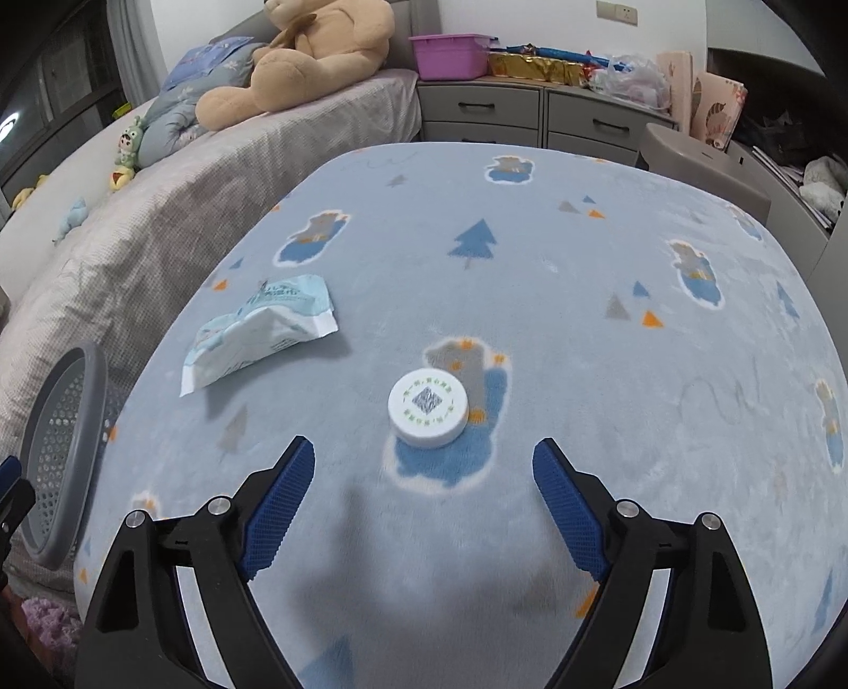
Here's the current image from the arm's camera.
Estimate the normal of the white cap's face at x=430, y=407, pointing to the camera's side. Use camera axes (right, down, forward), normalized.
(-0.11, -0.58, -0.80)
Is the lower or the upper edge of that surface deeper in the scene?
Upper.
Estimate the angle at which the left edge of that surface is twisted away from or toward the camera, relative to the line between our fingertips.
Away by 6 degrees.
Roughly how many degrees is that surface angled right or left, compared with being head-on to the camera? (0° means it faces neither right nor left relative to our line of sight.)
Left by 6 degrees.
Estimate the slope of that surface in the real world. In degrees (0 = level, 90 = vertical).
1 degree.
